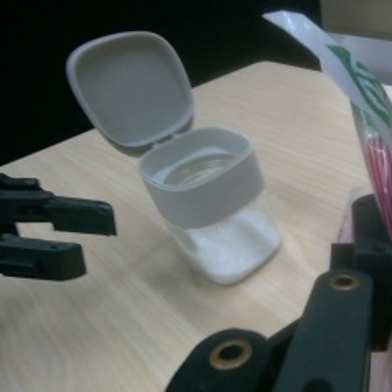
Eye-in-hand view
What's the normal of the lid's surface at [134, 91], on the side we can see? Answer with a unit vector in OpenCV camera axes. [0.51, 0.33, -0.80]
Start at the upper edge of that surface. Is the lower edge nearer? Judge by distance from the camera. no
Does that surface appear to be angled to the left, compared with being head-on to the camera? no
